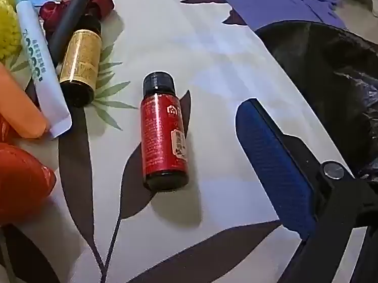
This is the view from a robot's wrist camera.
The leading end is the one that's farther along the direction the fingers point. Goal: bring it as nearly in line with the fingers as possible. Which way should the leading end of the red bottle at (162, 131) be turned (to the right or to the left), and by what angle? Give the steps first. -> Ends: upper (157, 71); lower (166, 190)
Axis, lower to upper (right, down, forward): x=-0.13, y=-0.87, z=0.48
Fingers: x=-0.24, y=-0.61, z=0.76
Result: turn it to the left by 3°
